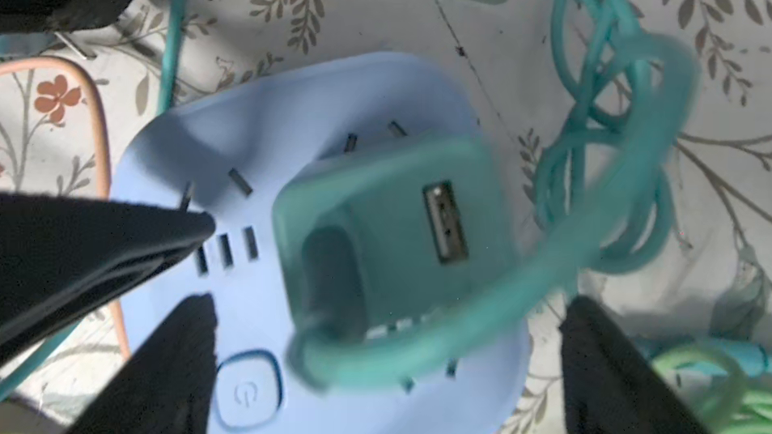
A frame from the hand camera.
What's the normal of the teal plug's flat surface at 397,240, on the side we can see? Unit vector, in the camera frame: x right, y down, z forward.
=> x=0.05, y=0.25, z=-0.97
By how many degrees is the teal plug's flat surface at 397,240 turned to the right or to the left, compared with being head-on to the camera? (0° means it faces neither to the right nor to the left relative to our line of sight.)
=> 4 deg right
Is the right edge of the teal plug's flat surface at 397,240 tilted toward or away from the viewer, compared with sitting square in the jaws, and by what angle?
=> 3 deg away
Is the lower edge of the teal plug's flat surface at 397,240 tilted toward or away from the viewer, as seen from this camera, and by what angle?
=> 16 deg away
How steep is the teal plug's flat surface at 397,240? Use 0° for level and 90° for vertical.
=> 1 deg
